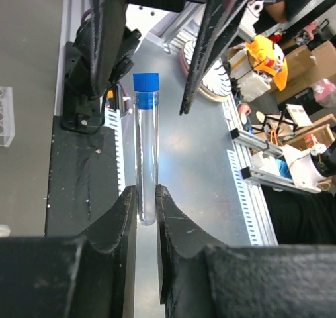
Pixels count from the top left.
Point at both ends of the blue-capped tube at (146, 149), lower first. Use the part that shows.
(148, 224) and (145, 73)
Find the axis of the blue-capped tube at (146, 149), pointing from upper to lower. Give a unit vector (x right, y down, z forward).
(-0.01, 0.94, 0.34)
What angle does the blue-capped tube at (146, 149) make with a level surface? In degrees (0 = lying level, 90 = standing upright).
37 degrees
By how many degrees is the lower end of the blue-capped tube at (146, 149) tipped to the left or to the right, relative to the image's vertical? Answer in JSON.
{"direction": "right", "degrees": 1}
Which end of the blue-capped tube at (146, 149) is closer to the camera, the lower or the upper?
The upper end
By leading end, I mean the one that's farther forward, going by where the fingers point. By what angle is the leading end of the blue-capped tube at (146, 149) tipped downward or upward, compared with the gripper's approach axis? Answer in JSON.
{"direction": "up", "degrees": 60}
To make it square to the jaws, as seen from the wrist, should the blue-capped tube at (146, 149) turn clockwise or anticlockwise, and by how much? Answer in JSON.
{"turn": "clockwise", "degrees": 1}
